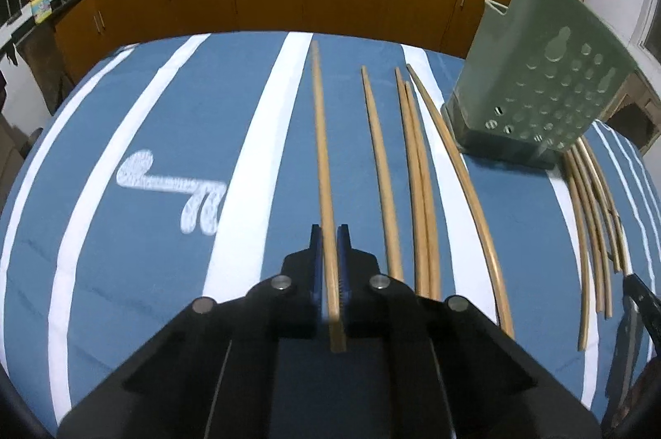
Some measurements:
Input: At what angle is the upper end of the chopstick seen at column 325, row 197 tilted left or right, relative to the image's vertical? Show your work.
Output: Ends: upper column 314, row 40; lower column 338, row 352
Result: 4° left
